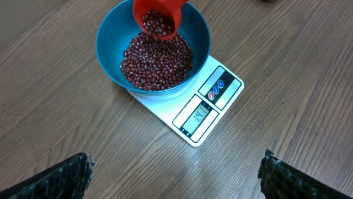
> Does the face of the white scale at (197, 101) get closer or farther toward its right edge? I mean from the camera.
Farther
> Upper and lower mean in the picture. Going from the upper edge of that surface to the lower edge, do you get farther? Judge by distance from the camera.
No
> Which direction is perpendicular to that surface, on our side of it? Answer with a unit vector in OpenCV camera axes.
[0.07, -0.22, -0.97]
